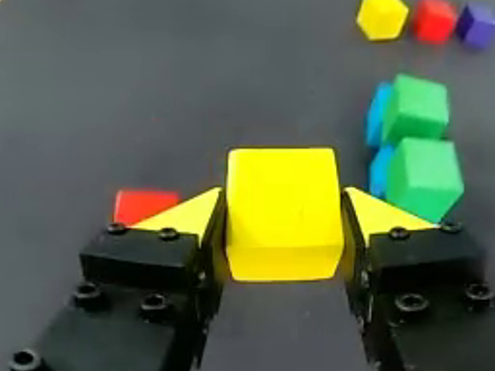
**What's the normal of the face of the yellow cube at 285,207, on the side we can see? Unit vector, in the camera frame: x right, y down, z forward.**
[-0.06, -0.49, -0.87]

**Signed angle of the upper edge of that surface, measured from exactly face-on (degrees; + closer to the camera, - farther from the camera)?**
-26

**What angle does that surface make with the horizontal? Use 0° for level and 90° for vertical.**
9°

